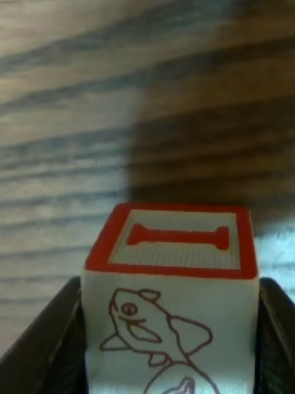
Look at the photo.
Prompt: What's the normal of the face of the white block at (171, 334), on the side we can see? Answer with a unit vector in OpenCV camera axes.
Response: (-0.12, 0.30, -0.95)

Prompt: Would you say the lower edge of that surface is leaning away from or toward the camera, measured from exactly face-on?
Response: away from the camera

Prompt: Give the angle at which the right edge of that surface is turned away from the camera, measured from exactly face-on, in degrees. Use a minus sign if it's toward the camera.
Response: -5

